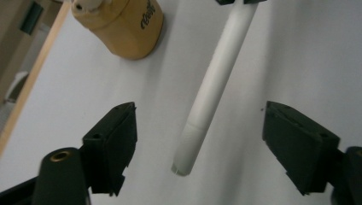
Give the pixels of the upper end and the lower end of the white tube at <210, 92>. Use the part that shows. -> <246, 1> and <177, 174>
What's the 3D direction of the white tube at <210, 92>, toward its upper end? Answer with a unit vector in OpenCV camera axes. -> x=0.38, y=-0.92, z=0.06
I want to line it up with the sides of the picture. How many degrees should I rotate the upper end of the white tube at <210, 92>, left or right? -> turn it left by 22°
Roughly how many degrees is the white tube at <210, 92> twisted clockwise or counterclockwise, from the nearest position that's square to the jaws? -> clockwise by 24°
